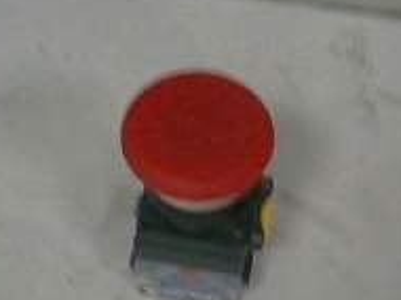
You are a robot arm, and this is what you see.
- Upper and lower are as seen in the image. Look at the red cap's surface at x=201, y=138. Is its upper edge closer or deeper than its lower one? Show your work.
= Normal (right, down, forward): (0.03, -0.49, -0.87)
Result: deeper
